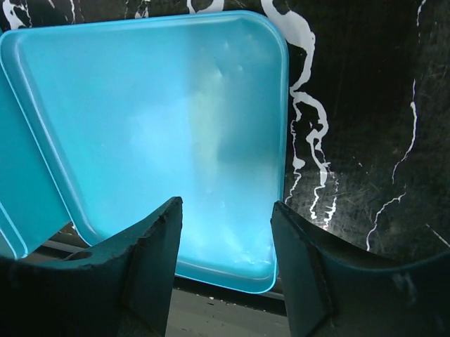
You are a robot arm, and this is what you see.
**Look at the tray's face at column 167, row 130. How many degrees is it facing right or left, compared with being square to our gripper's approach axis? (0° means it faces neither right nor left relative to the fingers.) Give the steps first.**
Normal (right, down, forward): (-0.33, 0.47, -0.82)
Fingers: (0.00, -0.76, 0.65)
Result: 20 degrees left

